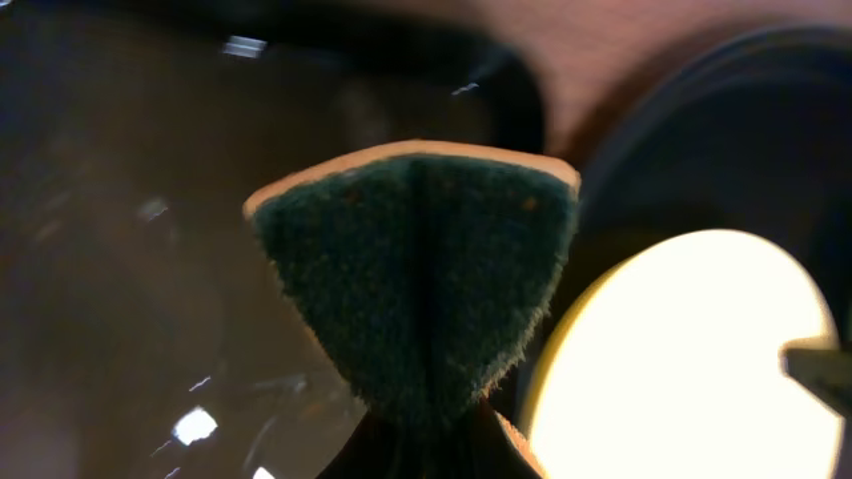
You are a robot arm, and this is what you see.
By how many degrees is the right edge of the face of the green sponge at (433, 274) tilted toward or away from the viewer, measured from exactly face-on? Away by 5°.
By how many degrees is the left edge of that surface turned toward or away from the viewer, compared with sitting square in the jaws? Toward by 4°.
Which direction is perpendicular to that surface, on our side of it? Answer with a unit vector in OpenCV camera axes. [0.06, 0.00, -1.00]
